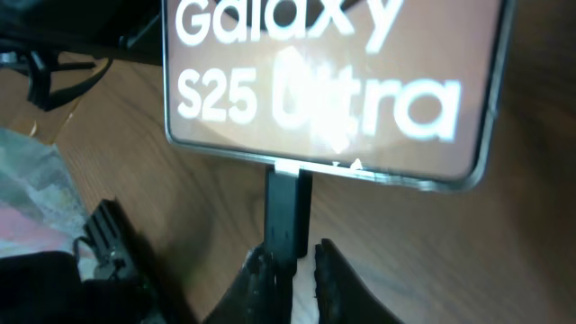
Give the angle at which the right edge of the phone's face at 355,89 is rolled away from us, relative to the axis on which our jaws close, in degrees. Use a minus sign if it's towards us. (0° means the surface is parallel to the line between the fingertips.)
-19

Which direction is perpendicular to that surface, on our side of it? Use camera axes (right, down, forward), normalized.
[-0.33, 0.15, -0.93]

